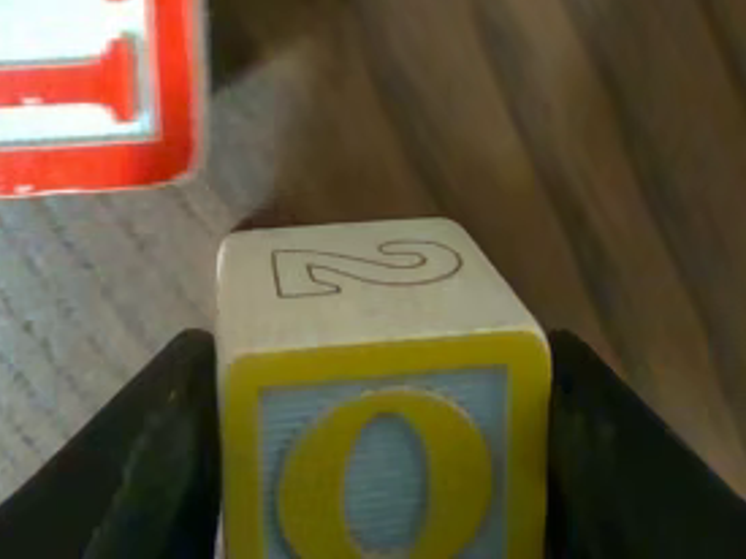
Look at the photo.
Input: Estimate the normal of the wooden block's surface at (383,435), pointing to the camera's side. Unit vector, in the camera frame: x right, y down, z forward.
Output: x=0.12, y=0.34, z=-0.93
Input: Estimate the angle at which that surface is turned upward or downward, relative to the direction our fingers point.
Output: Up by 19 degrees
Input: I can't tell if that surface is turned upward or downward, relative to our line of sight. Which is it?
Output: Down
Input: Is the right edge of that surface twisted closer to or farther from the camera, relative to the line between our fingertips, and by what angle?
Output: Farther by 6 degrees
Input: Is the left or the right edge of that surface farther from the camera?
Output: Right
